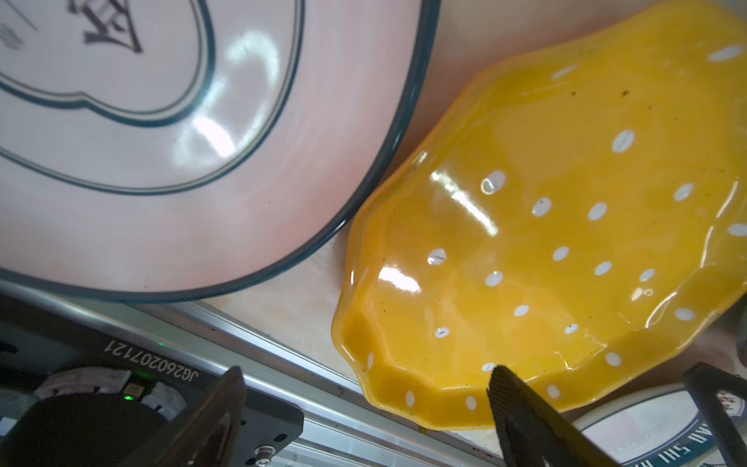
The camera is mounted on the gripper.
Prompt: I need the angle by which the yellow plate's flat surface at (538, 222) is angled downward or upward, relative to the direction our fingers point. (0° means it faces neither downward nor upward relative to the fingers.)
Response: 3° downward

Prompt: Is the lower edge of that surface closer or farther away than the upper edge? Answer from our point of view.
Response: farther away

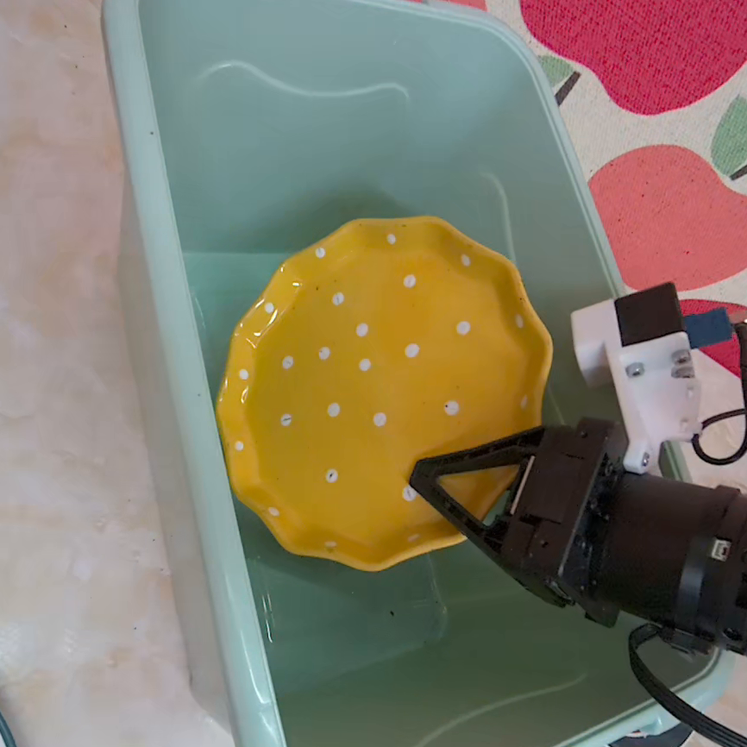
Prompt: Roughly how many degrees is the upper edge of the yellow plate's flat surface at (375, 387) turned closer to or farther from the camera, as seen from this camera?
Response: 12° farther from the camera

